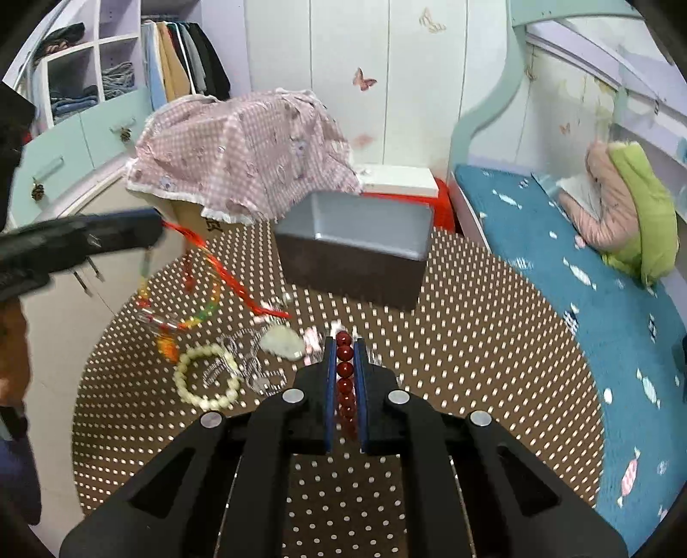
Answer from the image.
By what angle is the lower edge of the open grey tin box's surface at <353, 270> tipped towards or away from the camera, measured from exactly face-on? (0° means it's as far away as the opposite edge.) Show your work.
Normal (right, down, forward): x=-0.33, y=0.66, z=-0.68
Result: 42° away from the camera
